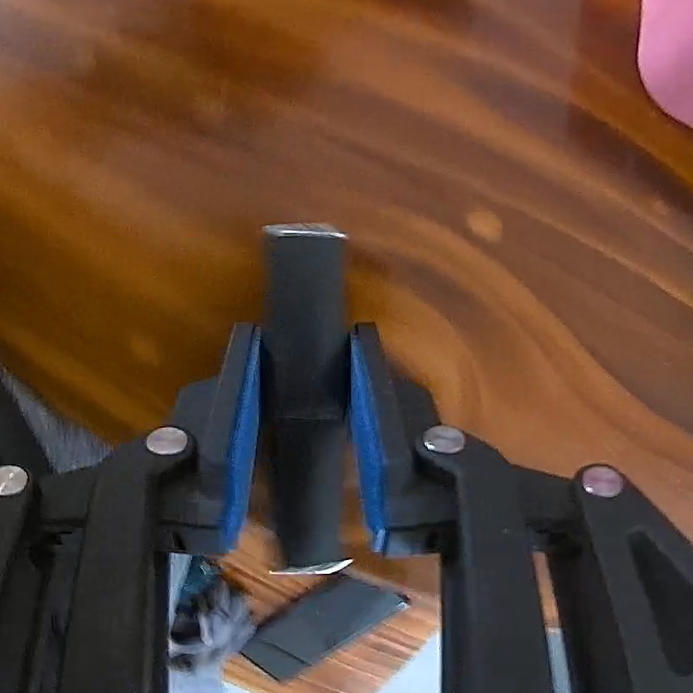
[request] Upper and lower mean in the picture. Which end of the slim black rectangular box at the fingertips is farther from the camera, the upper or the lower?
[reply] the lower end
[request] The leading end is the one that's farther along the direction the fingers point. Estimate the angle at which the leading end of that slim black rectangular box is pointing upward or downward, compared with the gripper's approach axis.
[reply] 71° upward
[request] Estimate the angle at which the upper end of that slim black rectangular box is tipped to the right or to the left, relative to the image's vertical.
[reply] 0°
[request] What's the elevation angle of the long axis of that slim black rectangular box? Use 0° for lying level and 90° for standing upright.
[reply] 5°
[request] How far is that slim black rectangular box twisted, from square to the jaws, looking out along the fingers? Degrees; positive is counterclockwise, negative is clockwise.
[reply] 0
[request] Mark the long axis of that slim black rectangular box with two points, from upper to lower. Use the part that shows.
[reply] column 306, row 224 and column 304, row 573
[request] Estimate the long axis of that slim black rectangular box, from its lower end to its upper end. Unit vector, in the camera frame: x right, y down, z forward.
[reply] x=0.01, y=-0.98, z=-0.20
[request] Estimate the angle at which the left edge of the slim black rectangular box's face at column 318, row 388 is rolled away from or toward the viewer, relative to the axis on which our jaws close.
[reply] 3° away from the viewer
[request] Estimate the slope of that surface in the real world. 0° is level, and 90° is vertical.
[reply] 6°
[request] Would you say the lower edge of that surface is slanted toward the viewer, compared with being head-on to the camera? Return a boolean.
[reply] false
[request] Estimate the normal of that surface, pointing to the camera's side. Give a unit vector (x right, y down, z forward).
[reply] x=0.03, y=0.19, z=-0.98
